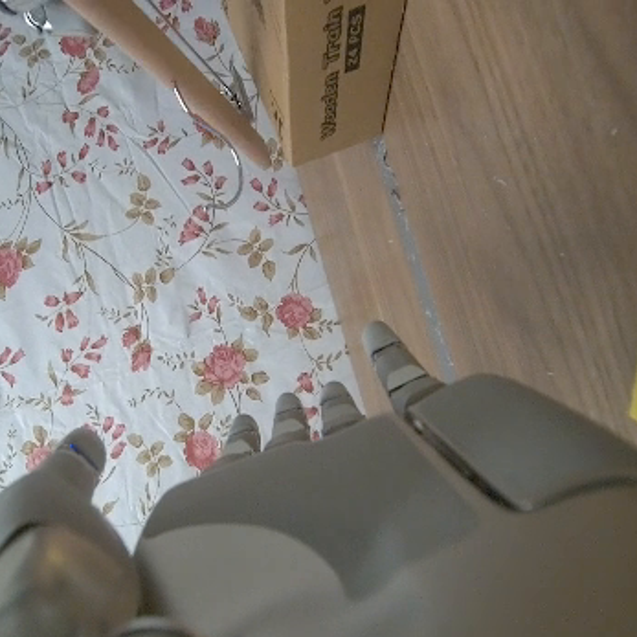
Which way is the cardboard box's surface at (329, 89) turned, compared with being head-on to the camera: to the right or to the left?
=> right
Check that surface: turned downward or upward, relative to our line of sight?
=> down
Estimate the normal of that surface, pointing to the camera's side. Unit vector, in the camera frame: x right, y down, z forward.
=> (0.38, 0.86, -0.35)
